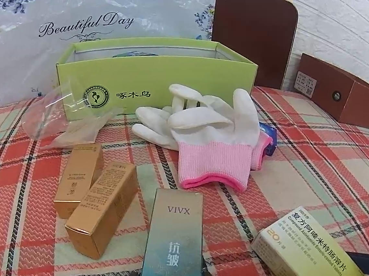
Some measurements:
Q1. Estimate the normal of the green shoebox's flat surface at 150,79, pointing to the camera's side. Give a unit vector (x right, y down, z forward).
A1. (0.25, 0.57, -0.78)

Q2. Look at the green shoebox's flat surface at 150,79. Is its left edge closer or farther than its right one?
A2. closer

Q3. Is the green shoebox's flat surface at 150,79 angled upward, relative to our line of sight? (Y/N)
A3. N

